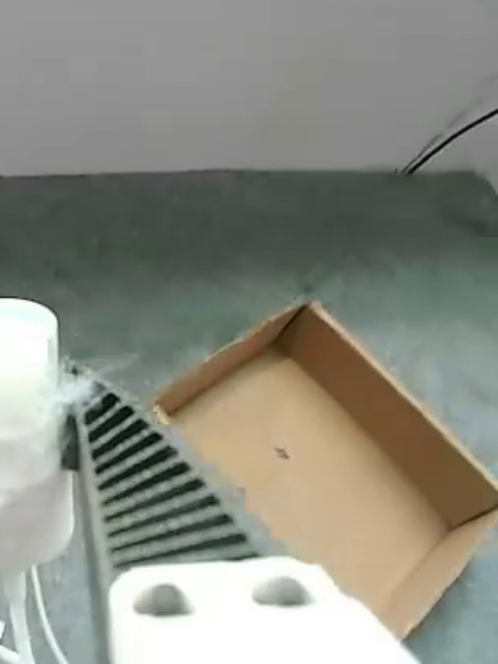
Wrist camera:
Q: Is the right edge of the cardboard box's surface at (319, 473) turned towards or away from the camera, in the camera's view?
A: away
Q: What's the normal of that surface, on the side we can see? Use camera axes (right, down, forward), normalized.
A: [0.46, -0.56, -0.69]
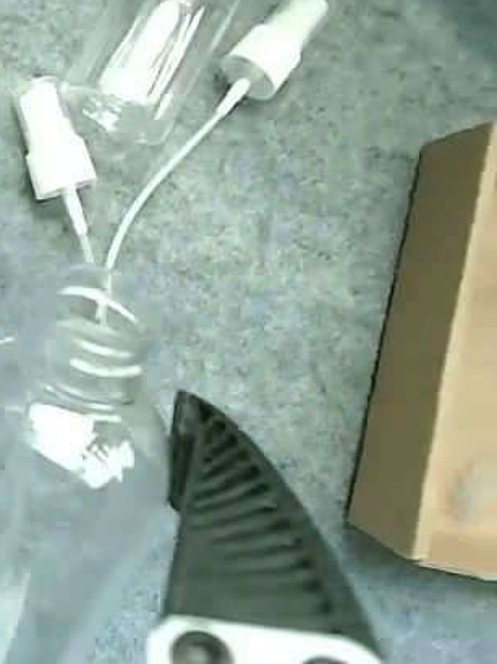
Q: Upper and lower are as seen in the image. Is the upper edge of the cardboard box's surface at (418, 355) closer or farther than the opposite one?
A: farther
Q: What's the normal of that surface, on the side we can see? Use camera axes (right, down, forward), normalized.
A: [-0.91, -0.19, -0.38]
